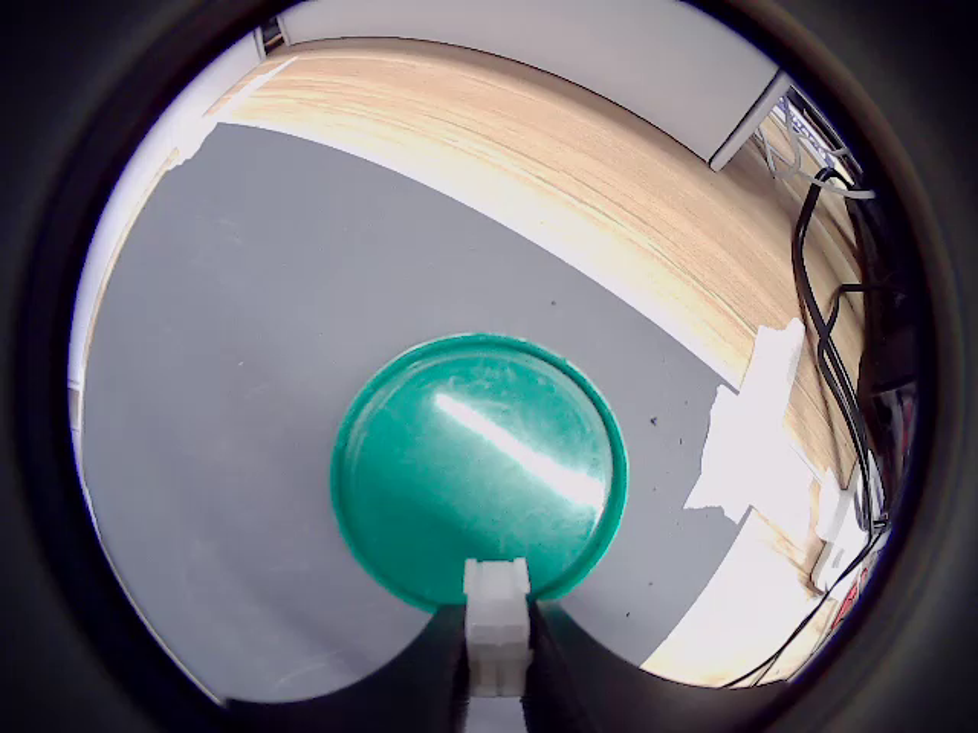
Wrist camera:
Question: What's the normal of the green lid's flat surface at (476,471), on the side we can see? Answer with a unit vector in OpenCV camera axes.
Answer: (0.02, -0.17, -0.99)

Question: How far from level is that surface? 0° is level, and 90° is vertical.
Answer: 0°.

